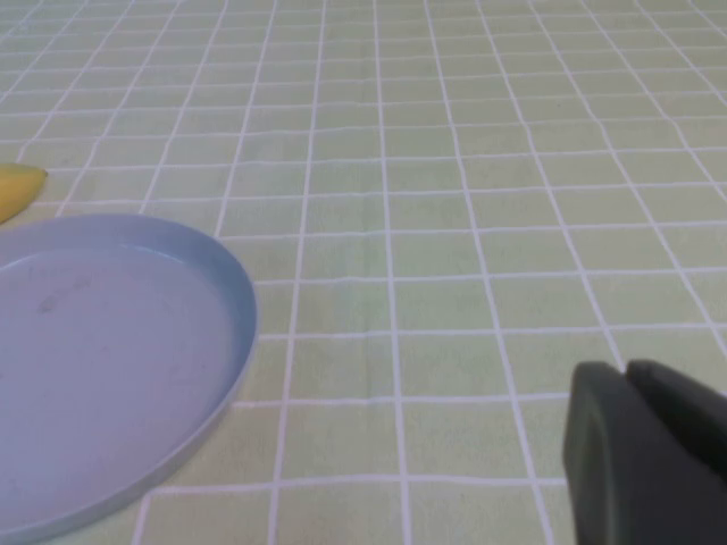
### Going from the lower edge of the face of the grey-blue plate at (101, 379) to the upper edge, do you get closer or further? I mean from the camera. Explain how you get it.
Normal (right, down, forward): [-0.03, -0.76, -0.64]
Result: Further.

